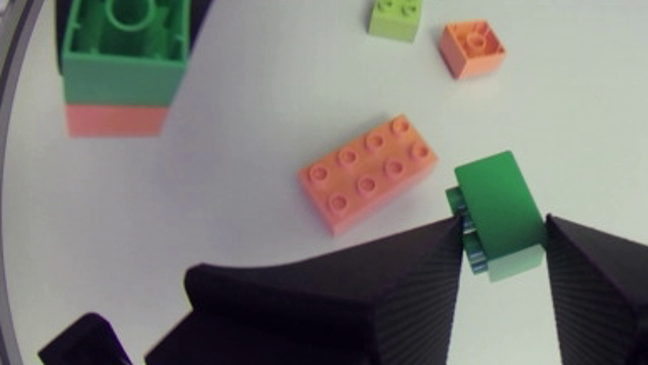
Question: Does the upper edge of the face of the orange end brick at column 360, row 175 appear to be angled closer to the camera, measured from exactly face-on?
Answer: no

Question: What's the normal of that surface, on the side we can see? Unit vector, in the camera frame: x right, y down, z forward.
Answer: [-0.01, -0.39, -0.92]

